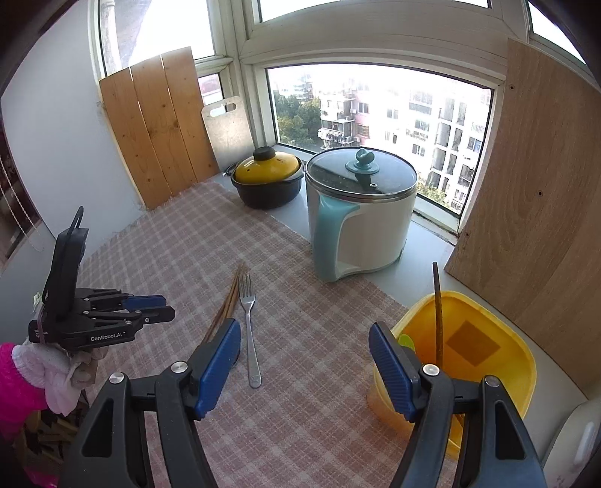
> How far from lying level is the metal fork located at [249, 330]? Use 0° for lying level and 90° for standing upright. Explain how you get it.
Ends: lower [255, 388]; upper [245, 272]
Axis, upper to lower (right, down, forward): x=0.19, y=0.68, z=-0.71
Up: x=-0.09, y=-0.71, z=-0.70
Result: 1 degree
